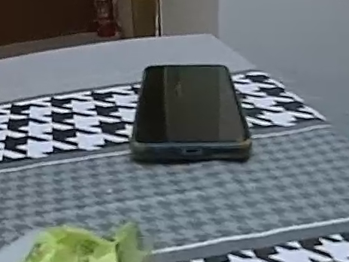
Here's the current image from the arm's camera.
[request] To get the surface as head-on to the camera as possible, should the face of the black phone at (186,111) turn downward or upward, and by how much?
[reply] turn it down by 66 degrees
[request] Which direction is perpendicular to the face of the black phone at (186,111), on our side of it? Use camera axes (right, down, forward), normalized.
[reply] x=-0.03, y=-0.90, z=-0.44
